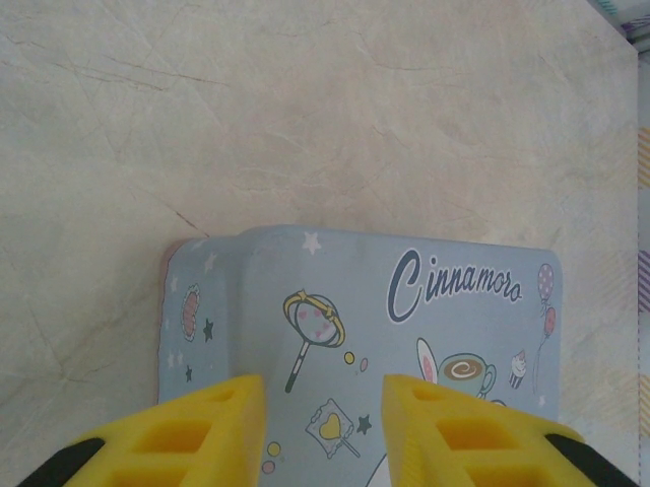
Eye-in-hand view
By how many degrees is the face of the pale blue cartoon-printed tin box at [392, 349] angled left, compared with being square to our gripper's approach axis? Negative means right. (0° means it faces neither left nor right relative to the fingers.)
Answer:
-38
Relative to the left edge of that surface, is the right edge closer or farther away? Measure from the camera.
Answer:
Farther away.
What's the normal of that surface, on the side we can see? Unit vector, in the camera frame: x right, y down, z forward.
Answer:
(0.59, 0.00, -0.81)
